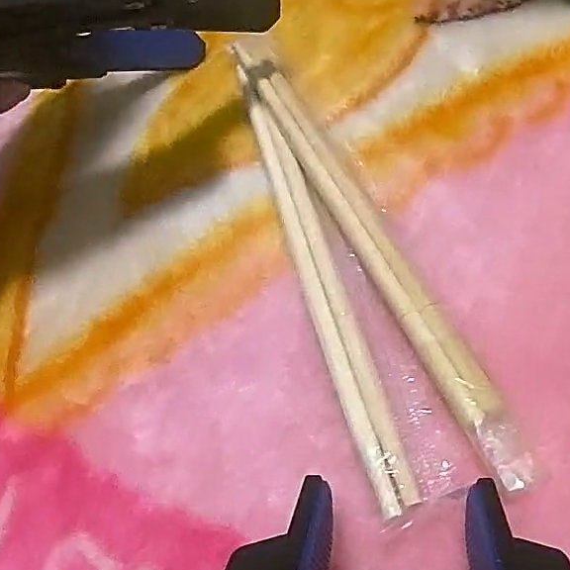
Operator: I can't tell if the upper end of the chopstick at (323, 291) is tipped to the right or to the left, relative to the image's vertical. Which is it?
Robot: To the left.
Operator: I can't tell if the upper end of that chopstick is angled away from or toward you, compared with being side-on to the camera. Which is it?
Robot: Away from me.
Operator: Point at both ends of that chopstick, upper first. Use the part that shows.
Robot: (247, 68) and (405, 514)
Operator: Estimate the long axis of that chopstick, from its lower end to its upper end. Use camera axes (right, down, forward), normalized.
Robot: [-0.22, -0.73, 0.64]
